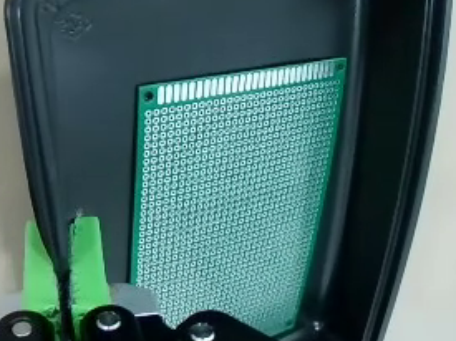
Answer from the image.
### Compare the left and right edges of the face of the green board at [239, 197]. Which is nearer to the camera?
the left edge

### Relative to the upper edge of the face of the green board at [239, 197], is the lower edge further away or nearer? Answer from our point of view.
further away

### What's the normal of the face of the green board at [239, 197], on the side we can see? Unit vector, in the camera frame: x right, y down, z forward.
[0.49, 0.44, -0.75]

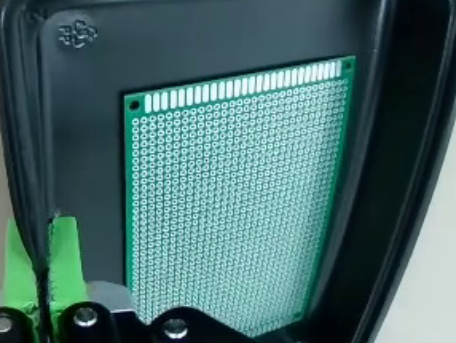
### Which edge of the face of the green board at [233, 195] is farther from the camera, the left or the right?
the right edge

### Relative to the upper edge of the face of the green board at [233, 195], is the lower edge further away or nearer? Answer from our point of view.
further away

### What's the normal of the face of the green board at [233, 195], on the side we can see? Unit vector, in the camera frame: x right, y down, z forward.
[0.44, 0.50, -0.74]

